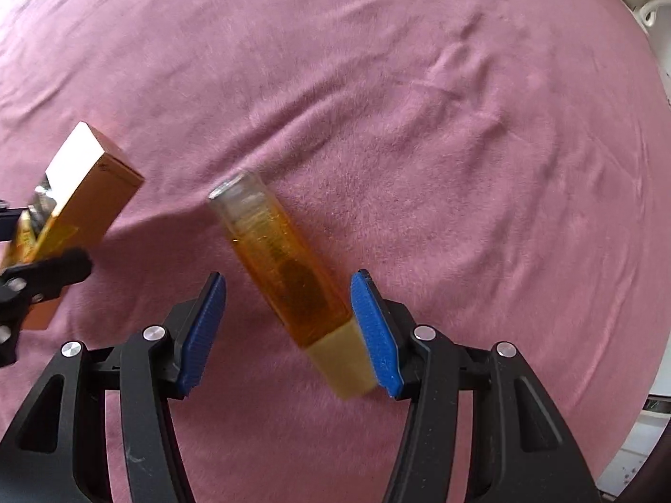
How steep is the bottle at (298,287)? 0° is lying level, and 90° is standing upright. 0°
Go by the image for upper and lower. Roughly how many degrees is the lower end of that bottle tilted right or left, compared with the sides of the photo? right by 33°
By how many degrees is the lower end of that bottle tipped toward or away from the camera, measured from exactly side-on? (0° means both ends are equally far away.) away from the camera by 3°
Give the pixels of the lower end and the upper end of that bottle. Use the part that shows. (369,391) and (230,179)
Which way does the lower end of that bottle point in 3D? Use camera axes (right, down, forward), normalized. x=0.55, y=0.83, z=0.01
